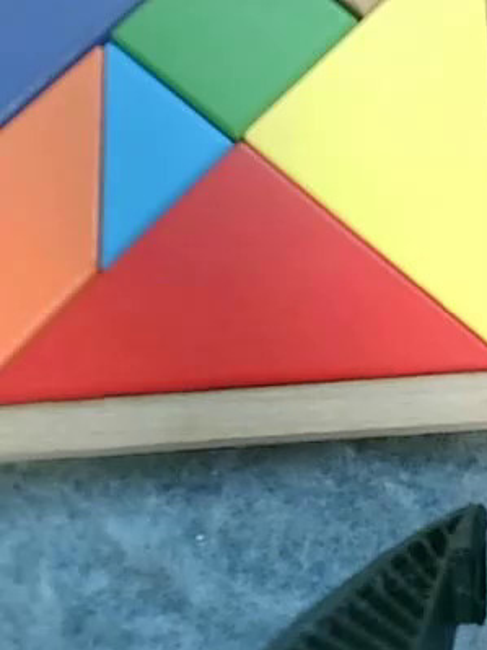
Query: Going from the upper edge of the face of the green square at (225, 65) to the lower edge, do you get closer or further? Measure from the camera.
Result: Closer
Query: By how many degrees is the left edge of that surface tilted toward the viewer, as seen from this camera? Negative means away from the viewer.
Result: -21
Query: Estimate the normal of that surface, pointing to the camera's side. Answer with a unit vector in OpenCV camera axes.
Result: [-0.31, -0.27, -0.91]
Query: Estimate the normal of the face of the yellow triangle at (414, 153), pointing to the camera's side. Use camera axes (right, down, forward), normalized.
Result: [-0.29, -0.27, -0.92]
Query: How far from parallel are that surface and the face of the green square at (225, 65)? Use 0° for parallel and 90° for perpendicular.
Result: 2 degrees
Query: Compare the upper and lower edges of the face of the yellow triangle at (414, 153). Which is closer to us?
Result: Lower
